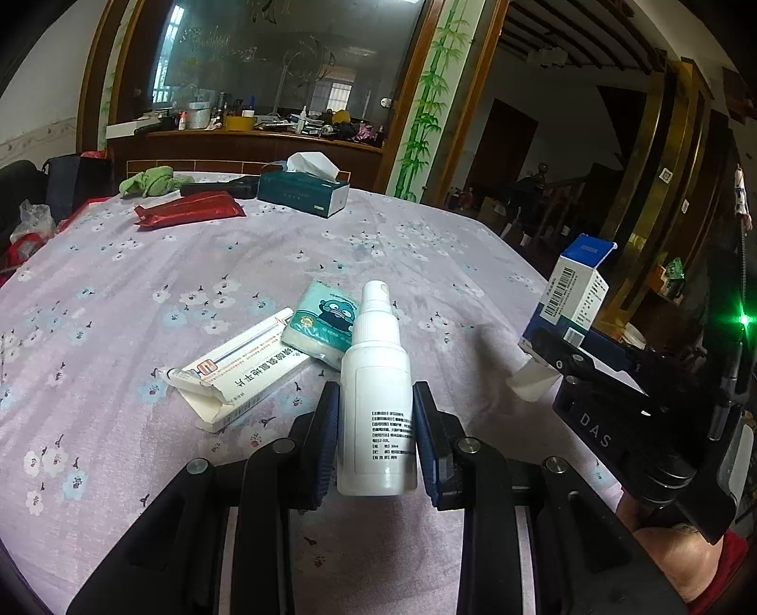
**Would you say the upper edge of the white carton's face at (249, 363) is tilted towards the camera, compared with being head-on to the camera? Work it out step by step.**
Normal (right, down, forward): (0.25, -0.81, -0.53)
Result: No.

